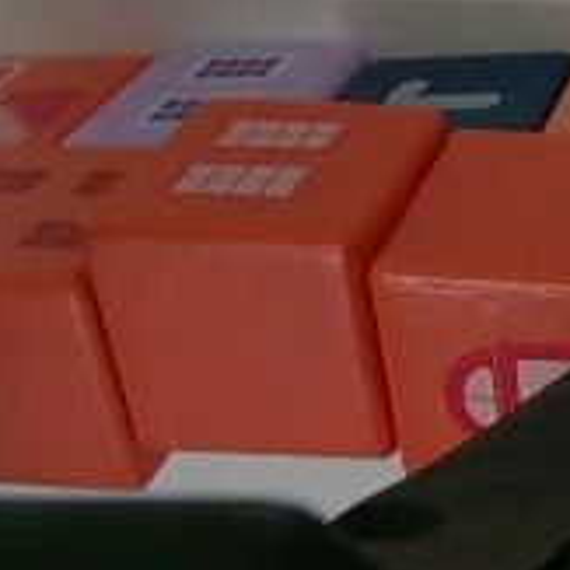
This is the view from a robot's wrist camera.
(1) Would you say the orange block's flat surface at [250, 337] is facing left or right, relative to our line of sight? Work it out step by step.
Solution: Normal (right, down, forward): (-0.39, 0.54, -0.74)
Result: Left
